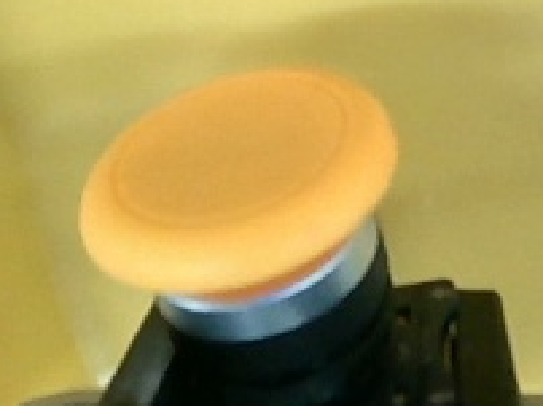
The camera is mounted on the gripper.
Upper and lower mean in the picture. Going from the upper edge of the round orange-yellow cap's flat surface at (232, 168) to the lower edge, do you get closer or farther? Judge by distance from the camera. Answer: Closer
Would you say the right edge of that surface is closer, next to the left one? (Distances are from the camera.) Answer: Yes
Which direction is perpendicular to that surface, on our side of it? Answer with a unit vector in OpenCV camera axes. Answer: (-0.21, -0.77, -0.60)
